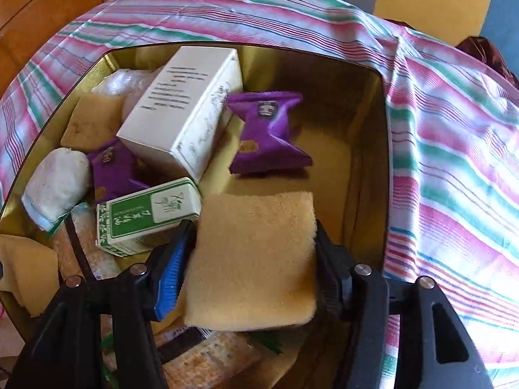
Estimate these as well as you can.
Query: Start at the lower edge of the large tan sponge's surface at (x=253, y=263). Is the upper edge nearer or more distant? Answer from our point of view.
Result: More distant.
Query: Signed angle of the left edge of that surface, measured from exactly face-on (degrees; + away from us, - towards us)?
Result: 1
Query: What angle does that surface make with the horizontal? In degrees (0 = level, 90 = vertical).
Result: 14 degrees.
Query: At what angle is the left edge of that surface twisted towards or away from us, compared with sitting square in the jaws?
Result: Away by 2 degrees.
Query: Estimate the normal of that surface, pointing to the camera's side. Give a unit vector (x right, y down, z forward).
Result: x=0.00, y=-0.54, z=-0.84
